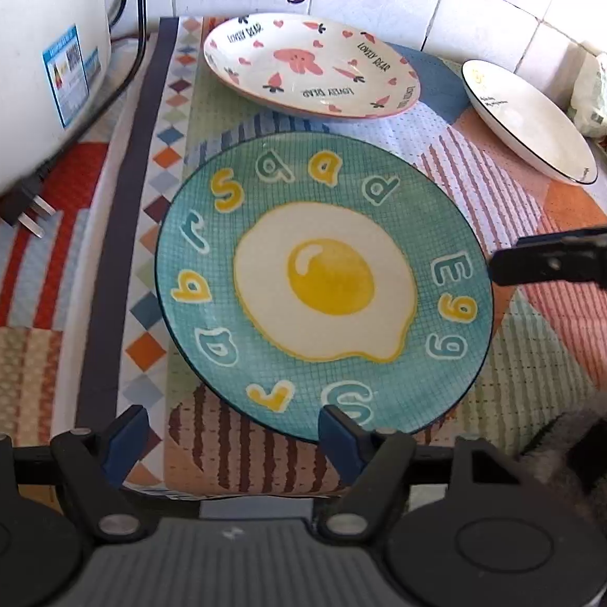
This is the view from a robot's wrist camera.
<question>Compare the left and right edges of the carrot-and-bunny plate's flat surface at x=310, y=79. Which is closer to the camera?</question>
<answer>left</answer>
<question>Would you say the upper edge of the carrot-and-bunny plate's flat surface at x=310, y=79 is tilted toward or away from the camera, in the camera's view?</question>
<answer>away</answer>
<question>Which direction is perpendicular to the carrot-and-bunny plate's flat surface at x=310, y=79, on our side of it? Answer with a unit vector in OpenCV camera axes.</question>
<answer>x=0.19, y=-0.40, z=-0.89</answer>
